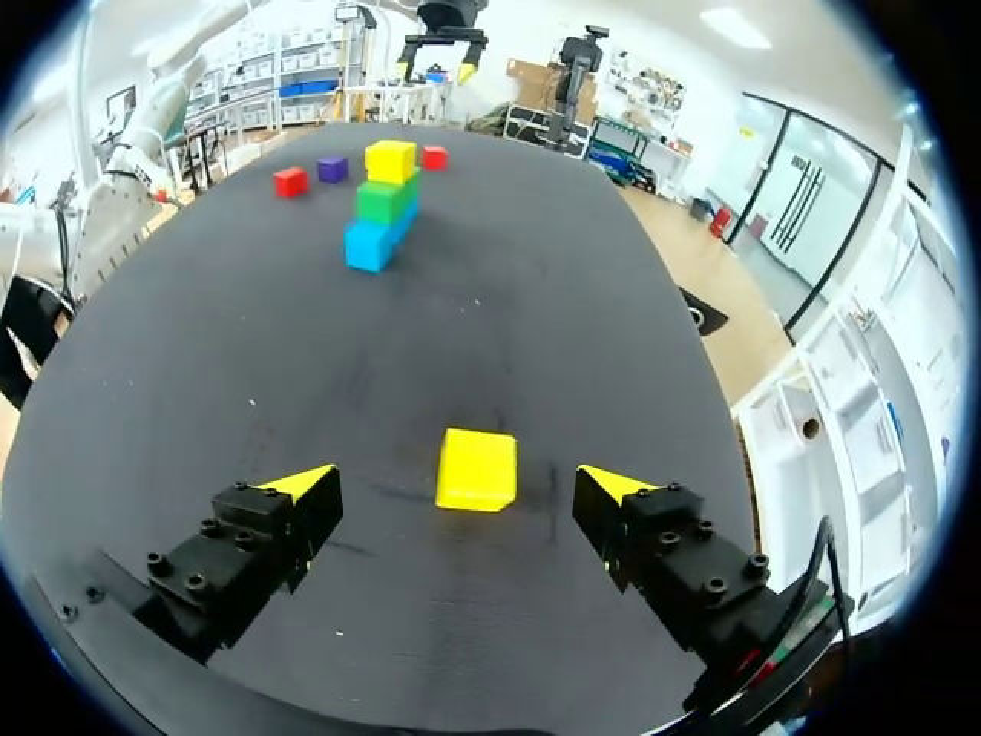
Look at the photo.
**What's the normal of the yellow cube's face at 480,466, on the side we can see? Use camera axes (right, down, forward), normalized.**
[0.20, -0.58, -0.79]

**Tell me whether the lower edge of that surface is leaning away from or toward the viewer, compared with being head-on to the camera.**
toward

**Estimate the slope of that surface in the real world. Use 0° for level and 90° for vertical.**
1°

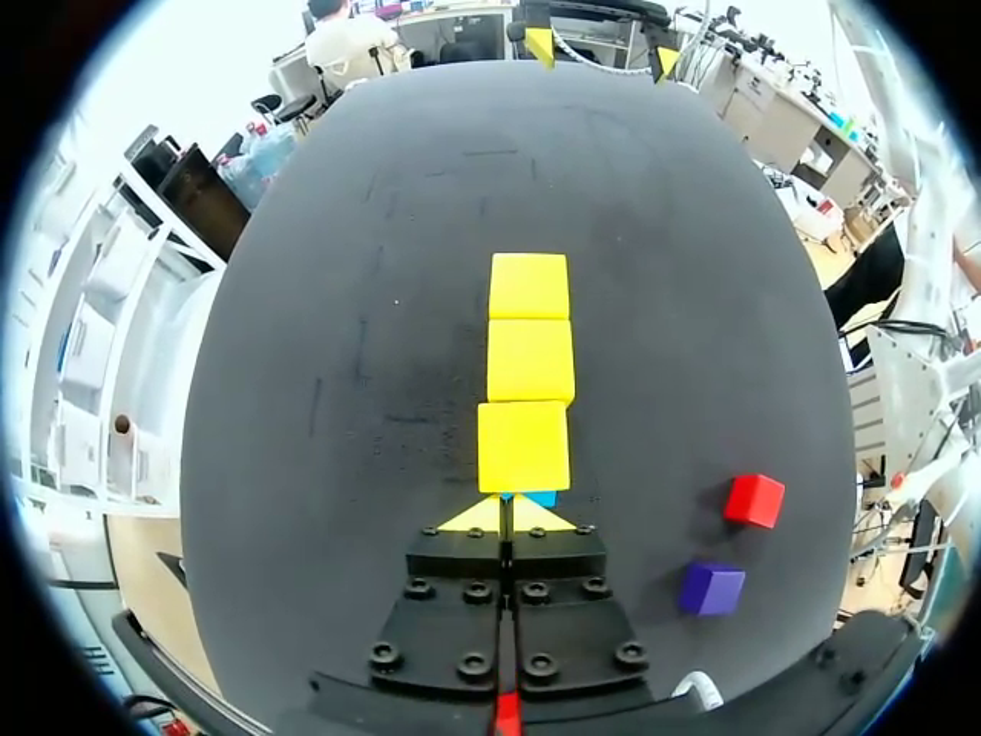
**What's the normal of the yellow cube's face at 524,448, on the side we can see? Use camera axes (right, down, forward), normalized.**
[-0.08, -0.32, -0.94]

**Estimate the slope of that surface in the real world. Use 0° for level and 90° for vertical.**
1°

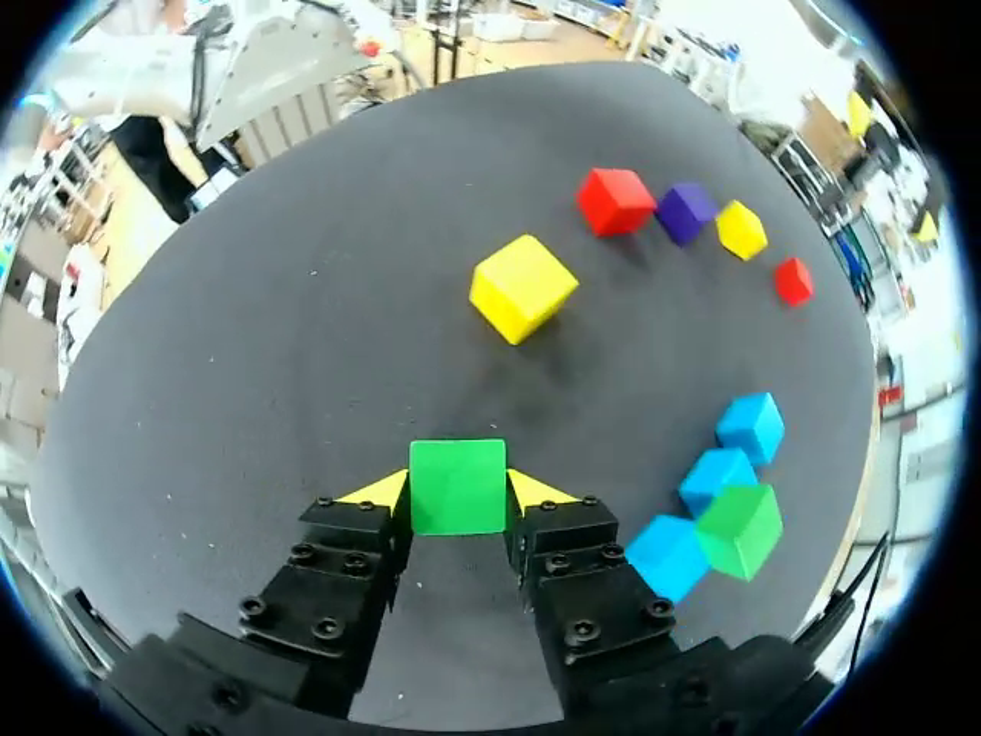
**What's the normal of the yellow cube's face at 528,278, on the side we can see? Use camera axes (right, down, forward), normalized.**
[0.14, -0.21, -0.97]

